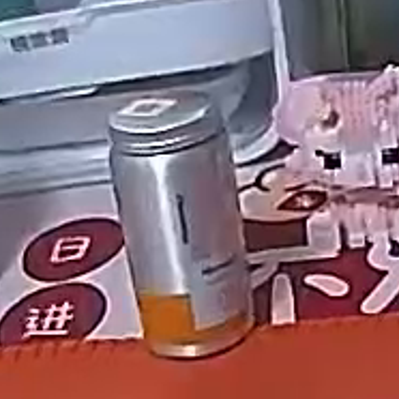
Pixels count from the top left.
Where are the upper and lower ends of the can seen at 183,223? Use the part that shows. 164,92 and 204,355
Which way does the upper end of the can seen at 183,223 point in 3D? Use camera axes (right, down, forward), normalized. [-0.14, -0.93, -0.35]
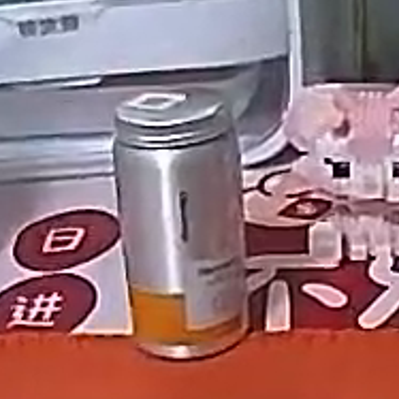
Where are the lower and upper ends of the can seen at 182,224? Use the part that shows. 191,357 and 174,91
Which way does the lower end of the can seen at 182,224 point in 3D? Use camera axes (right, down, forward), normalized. [0.06, 0.93, 0.36]
